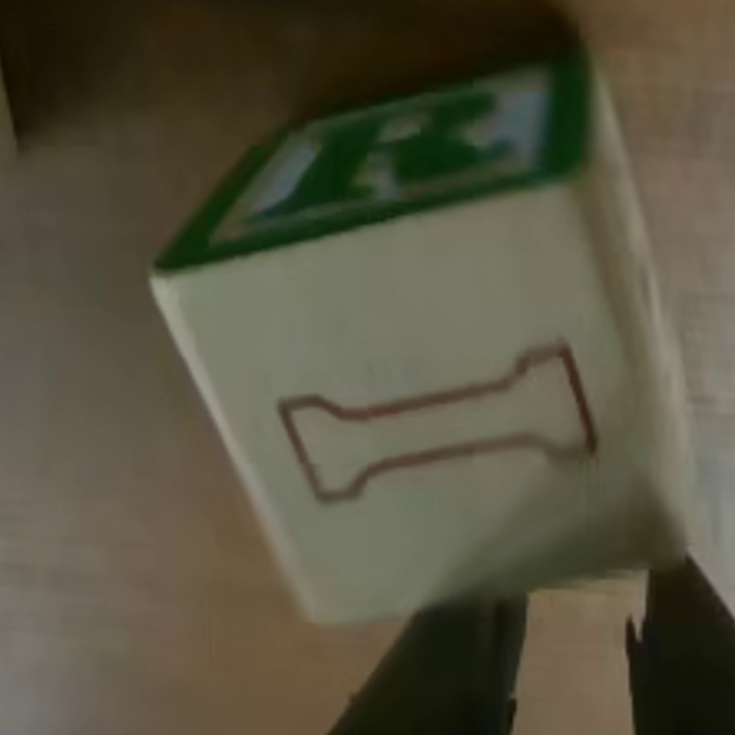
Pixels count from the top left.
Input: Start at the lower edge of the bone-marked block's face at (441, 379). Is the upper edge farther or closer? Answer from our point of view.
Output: Closer.
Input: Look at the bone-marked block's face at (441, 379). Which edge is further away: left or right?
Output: The left edge.
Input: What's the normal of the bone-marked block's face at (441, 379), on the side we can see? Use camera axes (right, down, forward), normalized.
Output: [-0.19, 0.49, -0.85]
